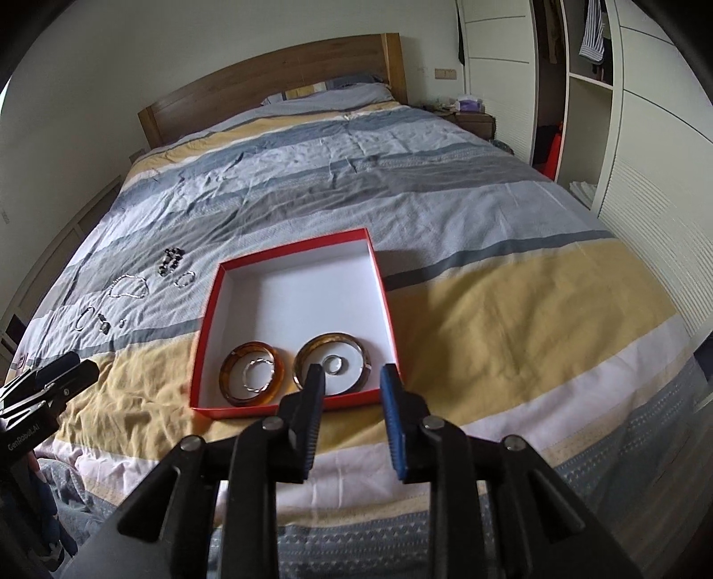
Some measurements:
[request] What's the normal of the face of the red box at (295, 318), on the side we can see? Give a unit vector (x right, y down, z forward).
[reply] (-0.15, -0.64, -0.75)
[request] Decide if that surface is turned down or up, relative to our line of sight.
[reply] up
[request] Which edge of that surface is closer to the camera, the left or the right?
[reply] right
